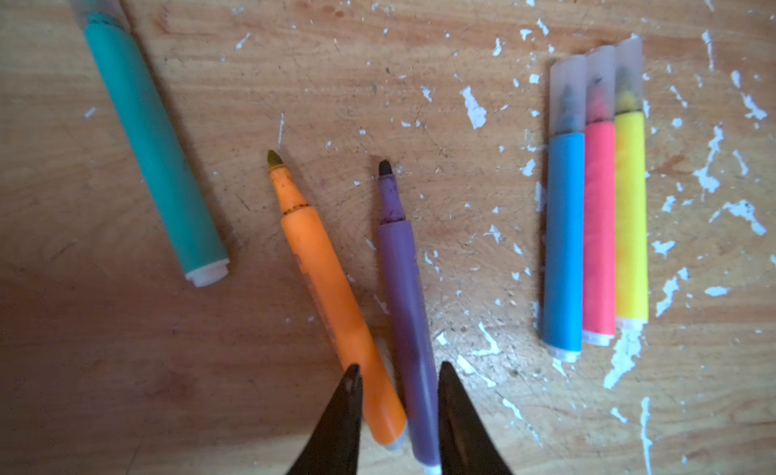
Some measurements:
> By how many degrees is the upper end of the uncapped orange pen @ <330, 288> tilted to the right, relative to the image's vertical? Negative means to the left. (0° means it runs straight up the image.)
-24
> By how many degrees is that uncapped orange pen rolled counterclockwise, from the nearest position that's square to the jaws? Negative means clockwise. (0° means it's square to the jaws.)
28
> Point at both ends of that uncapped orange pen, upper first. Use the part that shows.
<268, 151> and <399, 439>
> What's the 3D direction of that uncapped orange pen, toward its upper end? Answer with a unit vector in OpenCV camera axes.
(-0.44, -0.90, -0.03)
